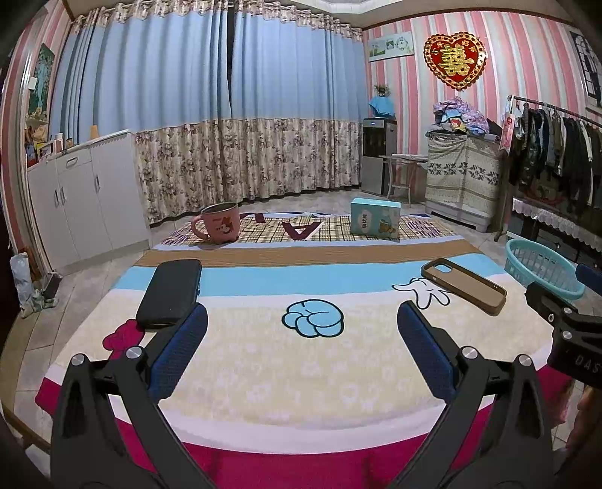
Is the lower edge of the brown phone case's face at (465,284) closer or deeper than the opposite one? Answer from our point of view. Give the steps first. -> Normal (right, down, forward): (-0.02, -0.92, -0.40)
Result: closer
